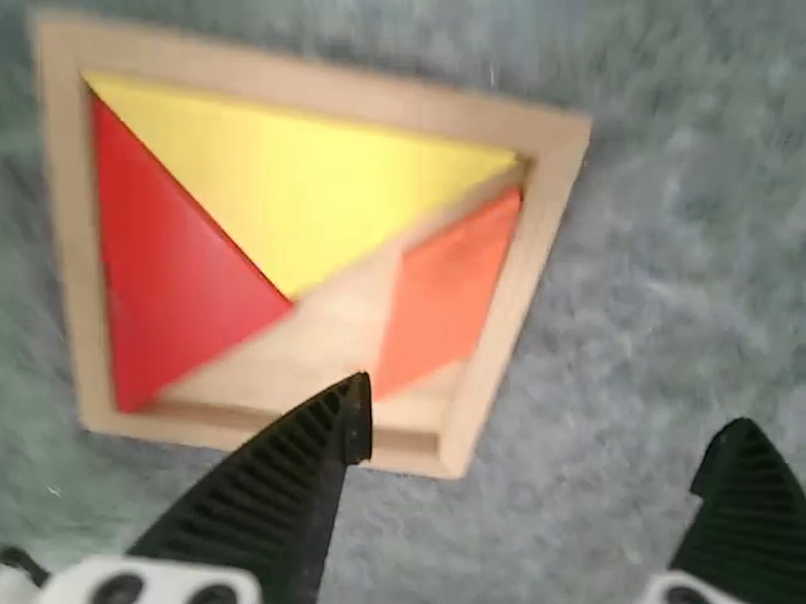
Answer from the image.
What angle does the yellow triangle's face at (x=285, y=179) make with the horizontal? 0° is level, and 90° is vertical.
5°
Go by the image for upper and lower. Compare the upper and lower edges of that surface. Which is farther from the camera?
the lower edge
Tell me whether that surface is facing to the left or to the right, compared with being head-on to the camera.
to the left
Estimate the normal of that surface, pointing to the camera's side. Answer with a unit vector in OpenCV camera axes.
x=-0.11, y=0.53, z=-0.84
